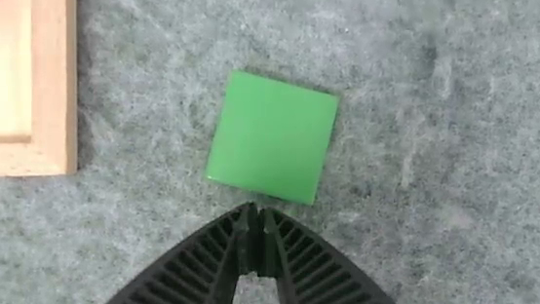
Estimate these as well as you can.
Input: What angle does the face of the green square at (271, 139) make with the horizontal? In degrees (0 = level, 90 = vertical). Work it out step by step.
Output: Normal (right, down, forward): x=0.10, y=-0.02, z=-0.99
Up: x=0.13, y=0.00, z=-0.99
Result: 2 degrees
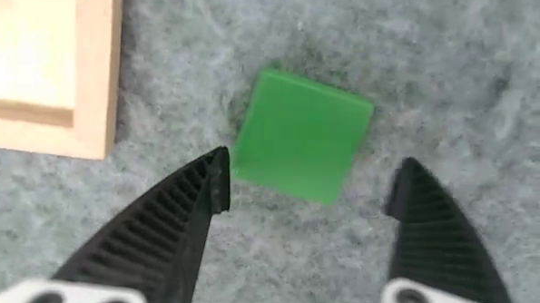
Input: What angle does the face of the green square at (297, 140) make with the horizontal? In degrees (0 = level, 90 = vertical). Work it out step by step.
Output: Normal (right, down, forward): x=0.05, y=0.43, z=-0.90
Up: x=0.07, y=0.43, z=-0.90
Result: 1 degree
